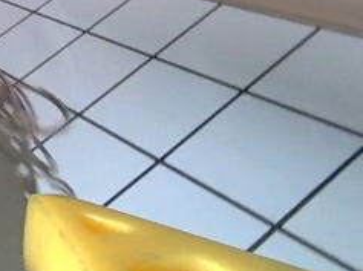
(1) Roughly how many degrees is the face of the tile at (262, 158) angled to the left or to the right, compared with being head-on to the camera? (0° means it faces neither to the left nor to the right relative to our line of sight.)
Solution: left by 10°
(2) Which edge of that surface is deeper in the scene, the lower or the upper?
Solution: upper
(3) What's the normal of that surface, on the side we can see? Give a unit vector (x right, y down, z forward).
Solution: (-0.19, -0.71, -0.68)
